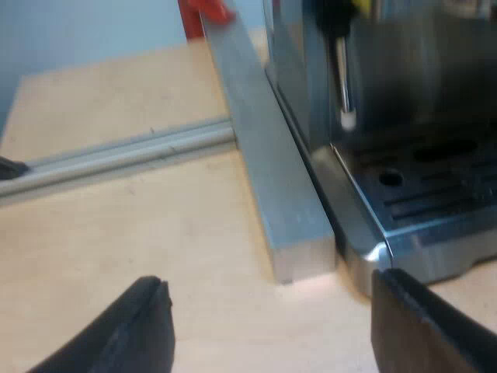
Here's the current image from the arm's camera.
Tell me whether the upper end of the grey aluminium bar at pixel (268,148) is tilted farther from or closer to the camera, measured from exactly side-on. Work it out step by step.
Ends: upper (220,11); lower (314,276)
Axis, lower to upper (right, down, forward): (-0.19, -0.66, 0.73)
Result: farther from the camera
